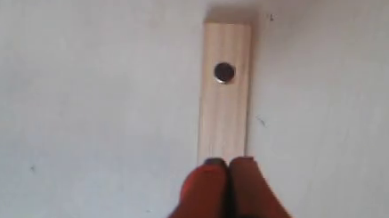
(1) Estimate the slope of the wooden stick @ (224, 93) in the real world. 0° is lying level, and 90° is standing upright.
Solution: 1°
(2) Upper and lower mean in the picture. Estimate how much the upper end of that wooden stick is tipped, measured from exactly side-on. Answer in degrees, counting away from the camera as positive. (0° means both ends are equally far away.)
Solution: -12
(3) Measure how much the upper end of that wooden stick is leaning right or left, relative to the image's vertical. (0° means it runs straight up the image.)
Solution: 3° right
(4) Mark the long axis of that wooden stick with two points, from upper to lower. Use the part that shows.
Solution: (228, 22) and (221, 164)
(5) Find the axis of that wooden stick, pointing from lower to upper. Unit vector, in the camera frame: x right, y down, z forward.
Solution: x=0.04, y=-0.97, z=-0.24
